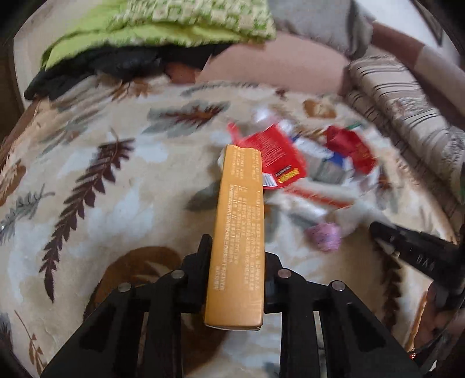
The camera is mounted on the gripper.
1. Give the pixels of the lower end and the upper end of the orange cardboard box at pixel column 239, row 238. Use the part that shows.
column 233, row 330 and column 242, row 145
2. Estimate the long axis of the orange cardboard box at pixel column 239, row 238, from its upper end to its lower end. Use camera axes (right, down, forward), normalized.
x=-0.06, y=0.81, z=-0.59
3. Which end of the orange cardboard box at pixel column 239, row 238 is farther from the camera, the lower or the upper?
Upper.
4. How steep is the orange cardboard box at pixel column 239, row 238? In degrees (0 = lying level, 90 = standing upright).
4°.
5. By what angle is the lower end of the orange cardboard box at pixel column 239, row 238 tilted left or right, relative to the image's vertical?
3° left.
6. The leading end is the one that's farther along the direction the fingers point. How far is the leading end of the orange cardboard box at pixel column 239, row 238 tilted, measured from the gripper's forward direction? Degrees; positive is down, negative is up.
-40
